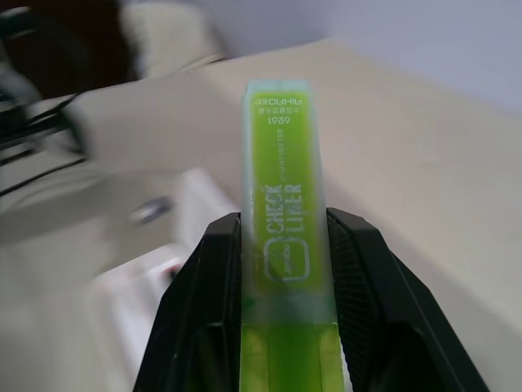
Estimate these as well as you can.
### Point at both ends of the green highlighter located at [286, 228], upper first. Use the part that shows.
[278, 79] and [295, 391]

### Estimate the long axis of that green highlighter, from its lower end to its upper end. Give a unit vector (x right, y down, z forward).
x=-0.02, y=-0.91, z=0.42

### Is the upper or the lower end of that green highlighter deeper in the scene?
Upper

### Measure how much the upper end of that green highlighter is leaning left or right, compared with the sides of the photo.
3 degrees left

